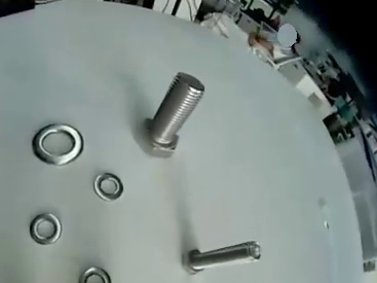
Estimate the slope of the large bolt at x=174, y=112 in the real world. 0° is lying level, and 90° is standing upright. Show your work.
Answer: Ends: lower x=153, y=148; upper x=193, y=76
Axis, upper to lower (right, down, forward): [-0.49, 0.61, 0.62]
Up: [0.50, -0.58, -0.65]
Result: 88°
